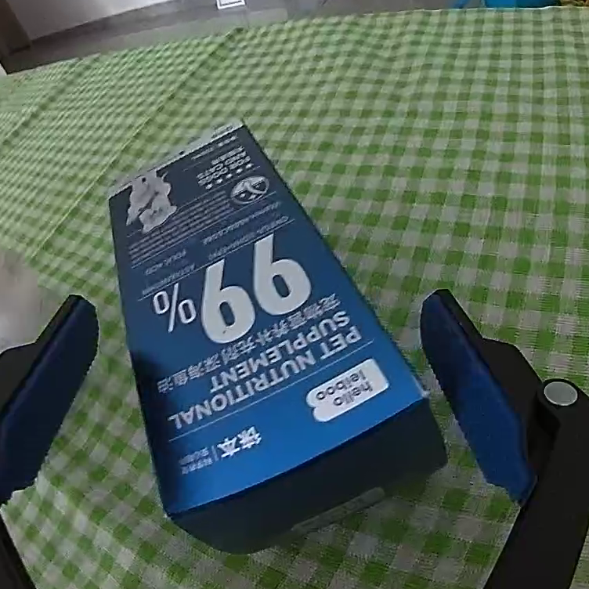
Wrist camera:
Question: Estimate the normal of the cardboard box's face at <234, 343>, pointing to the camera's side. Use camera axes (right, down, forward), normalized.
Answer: (-0.31, -0.56, -0.77)

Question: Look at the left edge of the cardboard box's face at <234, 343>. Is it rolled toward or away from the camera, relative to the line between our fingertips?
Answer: Away

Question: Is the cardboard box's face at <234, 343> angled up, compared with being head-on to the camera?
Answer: Yes

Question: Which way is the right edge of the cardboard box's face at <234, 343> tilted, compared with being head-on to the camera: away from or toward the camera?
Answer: Toward

